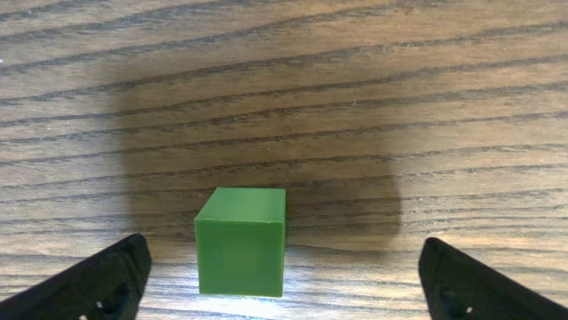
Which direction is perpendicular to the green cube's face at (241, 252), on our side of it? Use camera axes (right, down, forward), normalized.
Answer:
x=-0.02, y=0.21, z=-0.98
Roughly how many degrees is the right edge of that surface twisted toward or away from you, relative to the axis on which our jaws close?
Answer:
0 deg
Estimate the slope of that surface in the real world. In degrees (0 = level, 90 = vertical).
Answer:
1 deg
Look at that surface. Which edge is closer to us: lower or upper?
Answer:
the upper edge
